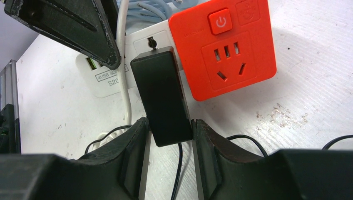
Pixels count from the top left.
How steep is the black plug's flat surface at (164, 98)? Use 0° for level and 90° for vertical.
46 deg
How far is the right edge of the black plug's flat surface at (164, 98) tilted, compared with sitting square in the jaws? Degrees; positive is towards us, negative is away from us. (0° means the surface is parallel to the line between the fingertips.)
2
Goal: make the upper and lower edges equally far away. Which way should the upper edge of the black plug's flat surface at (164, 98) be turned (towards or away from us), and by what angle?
turn it away from us by 17 deg
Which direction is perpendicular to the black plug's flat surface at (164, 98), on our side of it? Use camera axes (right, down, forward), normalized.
x=-0.02, y=0.29, z=-0.96
